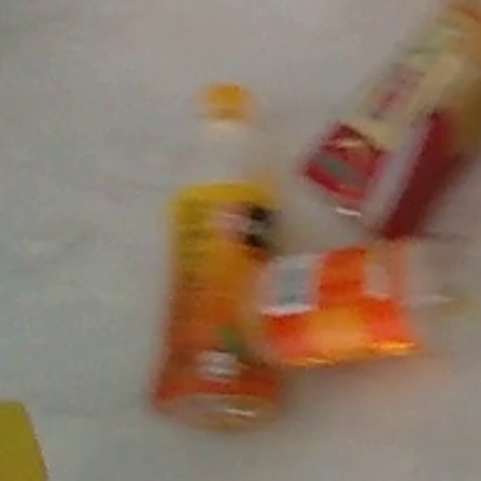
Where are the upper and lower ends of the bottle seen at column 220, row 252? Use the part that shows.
column 236, row 85 and column 203, row 429
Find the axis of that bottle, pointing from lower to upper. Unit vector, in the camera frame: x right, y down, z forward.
x=0.05, y=-0.86, z=0.51
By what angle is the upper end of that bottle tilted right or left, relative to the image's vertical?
Right by 6 degrees.
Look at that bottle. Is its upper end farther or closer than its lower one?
Farther.
